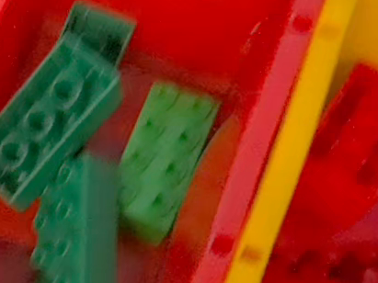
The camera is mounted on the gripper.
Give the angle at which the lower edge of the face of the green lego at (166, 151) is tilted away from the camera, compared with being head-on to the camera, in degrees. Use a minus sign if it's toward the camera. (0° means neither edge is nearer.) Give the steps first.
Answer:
Normal (right, down, forward): [0.27, -0.45, -0.85]
Result: -27
